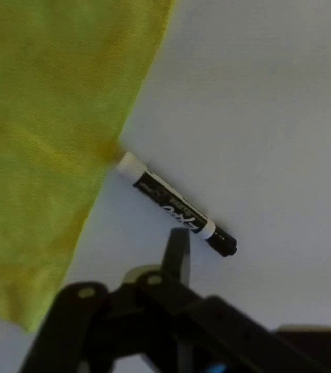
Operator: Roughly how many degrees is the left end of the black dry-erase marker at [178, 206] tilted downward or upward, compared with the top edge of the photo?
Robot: 39 deg upward.
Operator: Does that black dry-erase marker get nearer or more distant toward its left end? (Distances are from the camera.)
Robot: Nearer.
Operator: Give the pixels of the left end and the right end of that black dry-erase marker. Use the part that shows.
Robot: [119, 159] and [235, 252]
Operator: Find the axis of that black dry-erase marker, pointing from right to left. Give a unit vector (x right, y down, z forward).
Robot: [-0.73, -0.61, -0.31]
